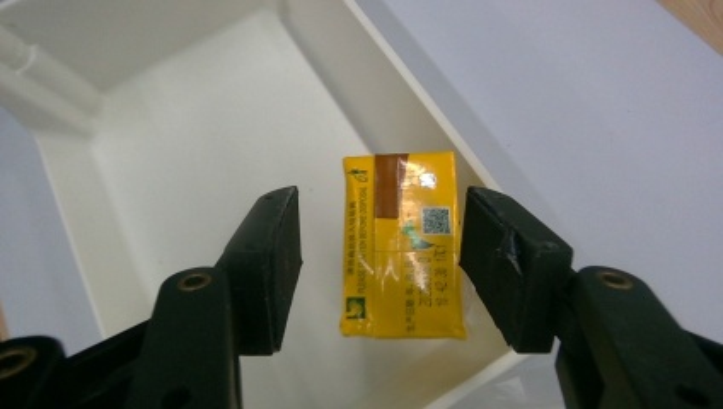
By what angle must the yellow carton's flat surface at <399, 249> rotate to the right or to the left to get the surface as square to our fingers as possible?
turn it right by 7 deg
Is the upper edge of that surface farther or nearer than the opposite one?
farther
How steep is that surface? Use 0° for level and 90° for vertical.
2 deg
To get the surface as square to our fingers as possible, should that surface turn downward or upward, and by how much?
turn it down by 33 deg
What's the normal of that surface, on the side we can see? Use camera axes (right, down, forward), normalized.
[-0.10, -0.27, -0.96]
